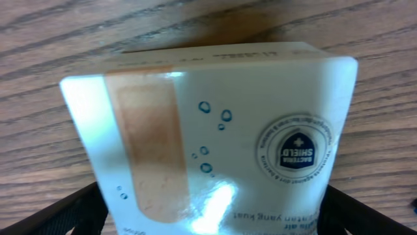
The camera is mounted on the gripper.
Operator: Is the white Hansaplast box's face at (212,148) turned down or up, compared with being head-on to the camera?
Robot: Down.
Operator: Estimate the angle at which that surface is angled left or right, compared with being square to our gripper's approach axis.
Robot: Left by 6°.
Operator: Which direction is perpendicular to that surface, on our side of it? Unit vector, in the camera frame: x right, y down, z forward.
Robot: x=-0.11, y=0.38, z=-0.92
